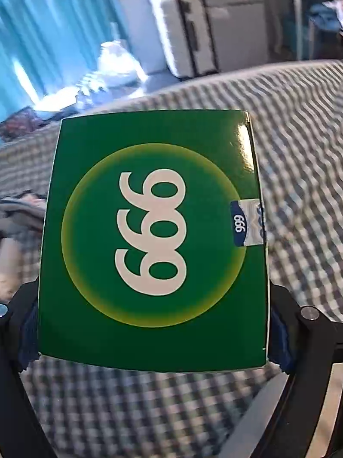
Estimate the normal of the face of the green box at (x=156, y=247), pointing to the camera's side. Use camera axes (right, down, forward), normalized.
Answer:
[-0.02, -0.20, -0.98]
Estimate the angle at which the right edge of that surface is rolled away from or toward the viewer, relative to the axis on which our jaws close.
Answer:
5° toward the viewer
